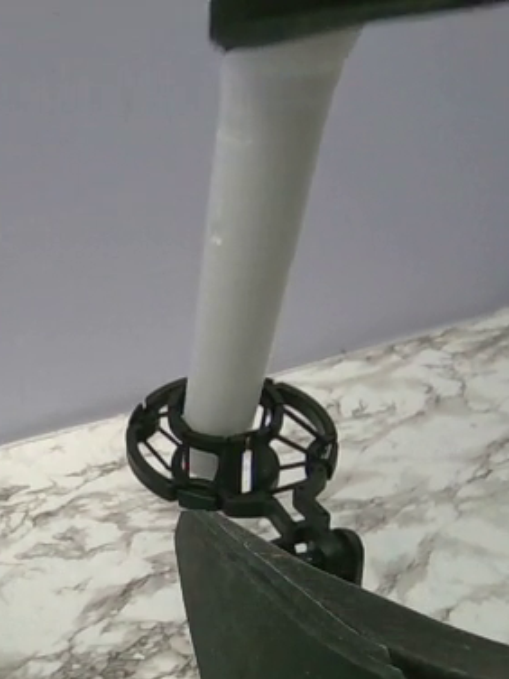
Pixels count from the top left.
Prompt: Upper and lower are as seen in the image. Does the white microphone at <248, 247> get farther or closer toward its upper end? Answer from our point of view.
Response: closer

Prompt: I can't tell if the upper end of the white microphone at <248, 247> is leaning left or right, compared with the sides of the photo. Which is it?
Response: right

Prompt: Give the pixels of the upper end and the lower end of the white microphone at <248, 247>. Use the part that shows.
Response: <285, 28> and <215, 435>

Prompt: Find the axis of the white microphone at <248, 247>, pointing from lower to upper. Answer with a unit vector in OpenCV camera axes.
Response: [0.14, -0.79, -0.59]

